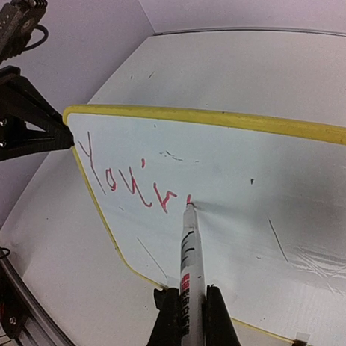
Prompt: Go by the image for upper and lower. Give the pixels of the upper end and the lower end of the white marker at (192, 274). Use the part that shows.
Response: (191, 203) and (193, 345)

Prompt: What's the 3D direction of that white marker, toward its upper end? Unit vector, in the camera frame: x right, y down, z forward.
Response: x=0.06, y=-0.34, z=0.94

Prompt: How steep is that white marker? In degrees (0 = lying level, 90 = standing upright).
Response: 33 deg

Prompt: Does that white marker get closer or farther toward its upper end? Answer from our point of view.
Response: farther

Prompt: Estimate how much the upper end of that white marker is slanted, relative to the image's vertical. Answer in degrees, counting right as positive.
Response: -1

